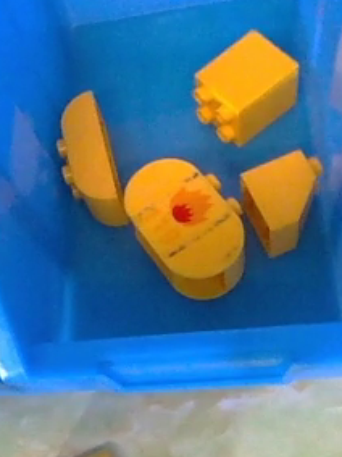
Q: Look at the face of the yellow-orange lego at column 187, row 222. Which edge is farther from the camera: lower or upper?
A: The upper edge.
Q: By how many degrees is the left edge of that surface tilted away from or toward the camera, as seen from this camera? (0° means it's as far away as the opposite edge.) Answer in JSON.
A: {"direction": "away", "degrees": 6}
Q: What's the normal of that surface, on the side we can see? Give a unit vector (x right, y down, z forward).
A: (-0.12, -0.39, -0.91)
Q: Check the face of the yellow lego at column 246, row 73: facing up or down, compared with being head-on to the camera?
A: Up.
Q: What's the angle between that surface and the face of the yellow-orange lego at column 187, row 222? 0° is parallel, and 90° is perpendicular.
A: 0°.
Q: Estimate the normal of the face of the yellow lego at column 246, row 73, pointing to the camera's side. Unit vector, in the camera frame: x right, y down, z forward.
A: (-0.13, -0.39, -0.91)
